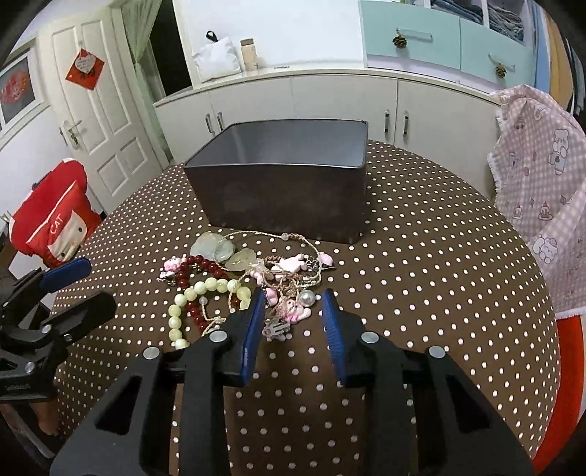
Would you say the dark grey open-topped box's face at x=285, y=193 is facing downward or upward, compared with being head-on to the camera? Down
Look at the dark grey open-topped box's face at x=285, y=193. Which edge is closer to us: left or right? Right
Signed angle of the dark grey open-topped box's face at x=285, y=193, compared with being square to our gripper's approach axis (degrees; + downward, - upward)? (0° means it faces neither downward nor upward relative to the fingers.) 36
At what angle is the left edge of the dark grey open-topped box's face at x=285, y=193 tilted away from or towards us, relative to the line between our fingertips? 16 deg away
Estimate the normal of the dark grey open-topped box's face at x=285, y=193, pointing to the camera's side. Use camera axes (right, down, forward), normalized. [-0.28, 0.74, -0.62]
